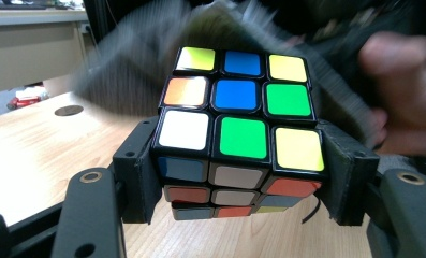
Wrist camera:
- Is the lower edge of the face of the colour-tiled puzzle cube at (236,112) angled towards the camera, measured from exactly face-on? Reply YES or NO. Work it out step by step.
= Normal (right, down, forward): x=0.04, y=-0.56, z=-0.83
Result: YES
